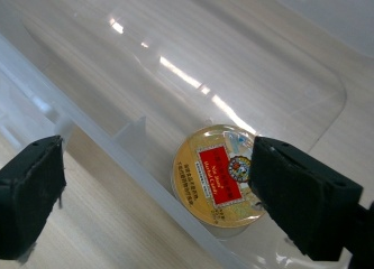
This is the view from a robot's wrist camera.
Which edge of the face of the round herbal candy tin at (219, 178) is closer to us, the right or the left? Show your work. Normal (right, down, forward): x=0.13, y=-0.27, z=-0.95
Result: The left edge
